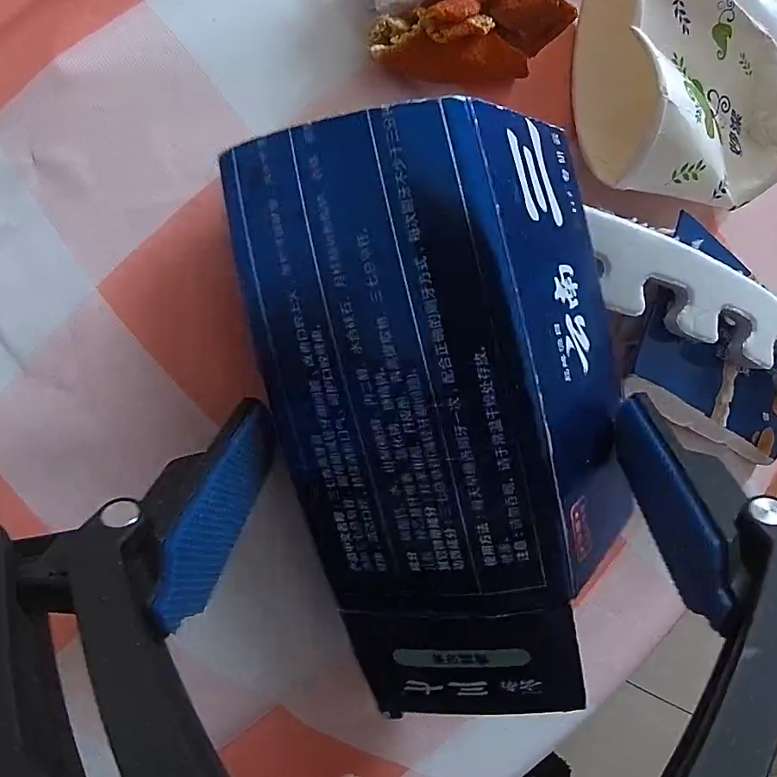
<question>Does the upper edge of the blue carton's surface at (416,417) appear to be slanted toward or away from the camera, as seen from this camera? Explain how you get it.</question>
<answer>Normal (right, down, forward): (-0.30, 0.29, -0.91)
Result: Toward.</answer>
